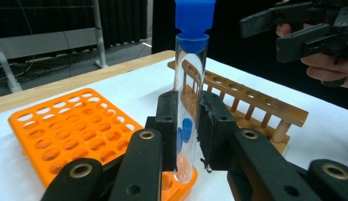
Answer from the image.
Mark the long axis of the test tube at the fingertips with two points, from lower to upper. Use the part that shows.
<183, 183> and <192, 34>
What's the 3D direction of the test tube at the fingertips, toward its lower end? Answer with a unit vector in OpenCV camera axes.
(-0.01, 0.86, 0.50)
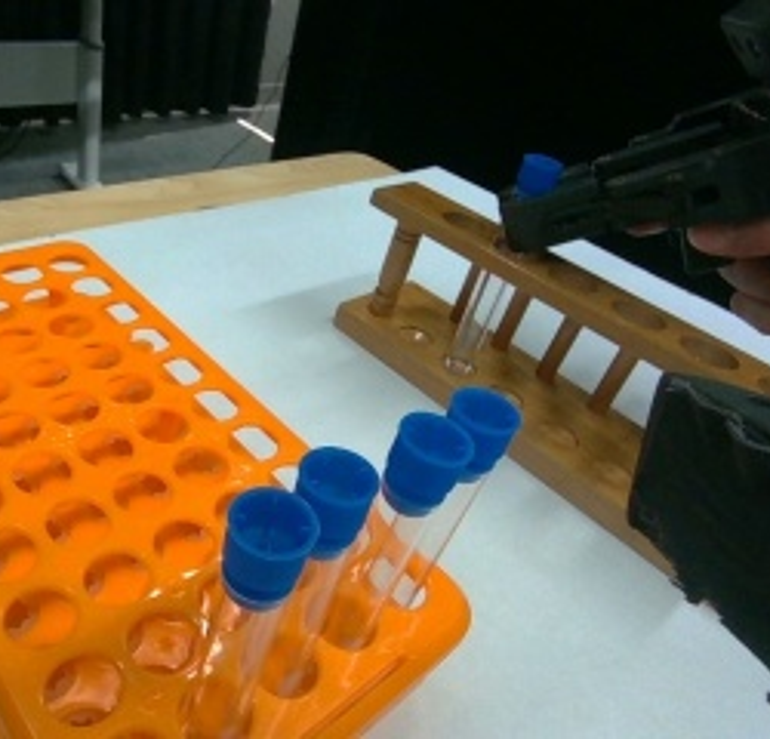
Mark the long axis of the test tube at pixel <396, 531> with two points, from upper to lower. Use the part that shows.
<442, 416> and <348, 650>
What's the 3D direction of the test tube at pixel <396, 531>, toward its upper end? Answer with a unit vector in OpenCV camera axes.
(0.24, -0.79, -0.57)
